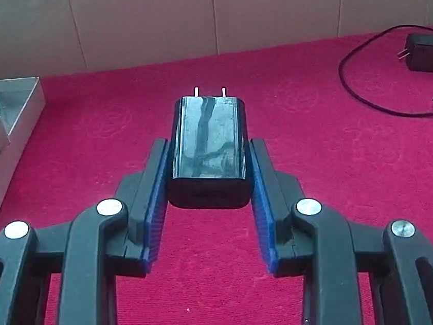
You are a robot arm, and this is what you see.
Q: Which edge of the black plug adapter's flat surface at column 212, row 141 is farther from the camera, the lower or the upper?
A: upper
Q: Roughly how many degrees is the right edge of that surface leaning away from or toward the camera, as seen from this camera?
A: 1° toward
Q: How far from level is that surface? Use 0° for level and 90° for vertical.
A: 8°
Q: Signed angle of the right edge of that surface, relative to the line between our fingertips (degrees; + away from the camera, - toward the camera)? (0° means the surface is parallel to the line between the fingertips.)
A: -1
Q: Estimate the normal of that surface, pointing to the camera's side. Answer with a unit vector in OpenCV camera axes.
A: [0.00, -0.59, -0.81]
